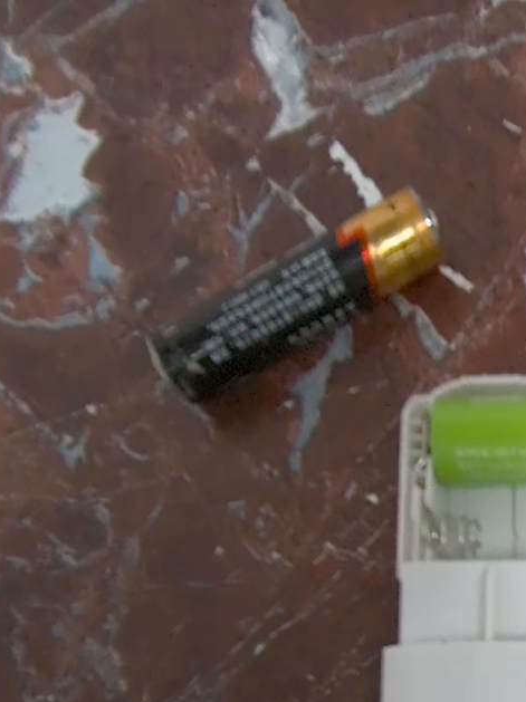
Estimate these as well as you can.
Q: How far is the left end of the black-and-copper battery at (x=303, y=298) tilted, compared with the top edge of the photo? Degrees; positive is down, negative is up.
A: 31
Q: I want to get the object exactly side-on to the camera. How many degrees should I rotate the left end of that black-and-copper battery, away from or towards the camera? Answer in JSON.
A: {"turn": "towards", "degrees": 3}
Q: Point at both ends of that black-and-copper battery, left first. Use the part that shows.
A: (x=167, y=380) and (x=435, y=219)
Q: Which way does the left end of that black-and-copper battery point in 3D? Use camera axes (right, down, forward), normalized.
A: [-0.84, 0.53, 0.13]
